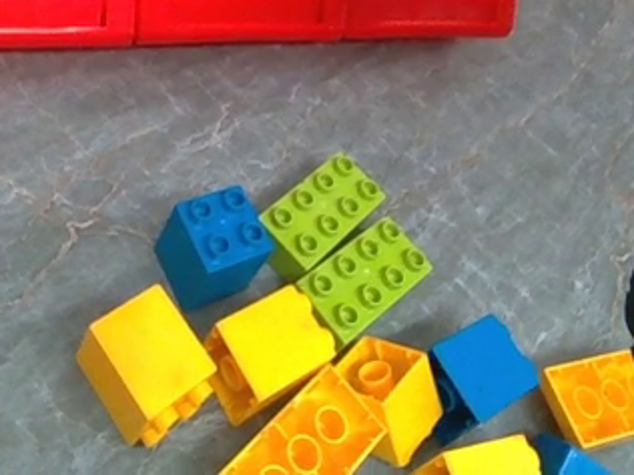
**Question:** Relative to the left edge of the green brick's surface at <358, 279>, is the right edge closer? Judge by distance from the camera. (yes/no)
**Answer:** no

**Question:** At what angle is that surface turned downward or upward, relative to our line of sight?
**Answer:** up by 28 degrees

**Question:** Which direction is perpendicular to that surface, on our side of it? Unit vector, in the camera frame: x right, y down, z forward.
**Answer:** [0.36, -0.47, -0.80]

